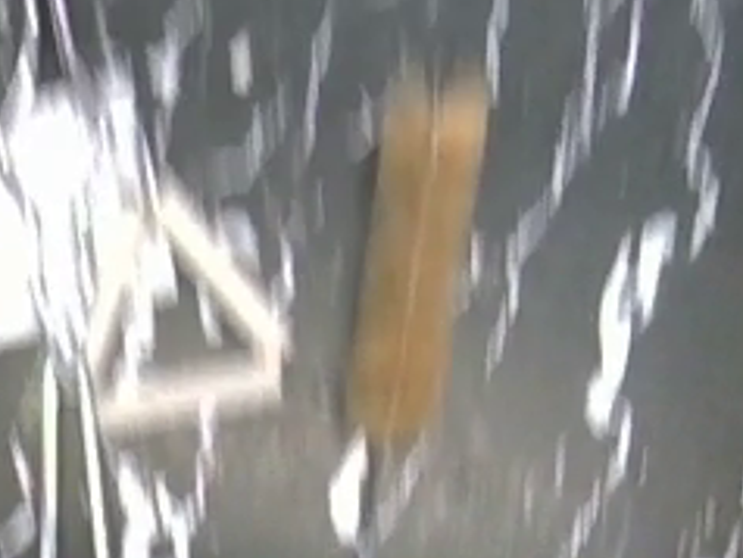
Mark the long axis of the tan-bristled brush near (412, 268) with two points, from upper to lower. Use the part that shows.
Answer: (432, 79) and (393, 444)
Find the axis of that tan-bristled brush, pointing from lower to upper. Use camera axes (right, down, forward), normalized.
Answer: (0.06, -0.99, 0.13)
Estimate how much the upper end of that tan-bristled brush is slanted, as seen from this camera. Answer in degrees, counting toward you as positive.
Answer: -8
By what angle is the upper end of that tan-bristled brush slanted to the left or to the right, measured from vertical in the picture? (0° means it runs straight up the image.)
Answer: Right by 6 degrees
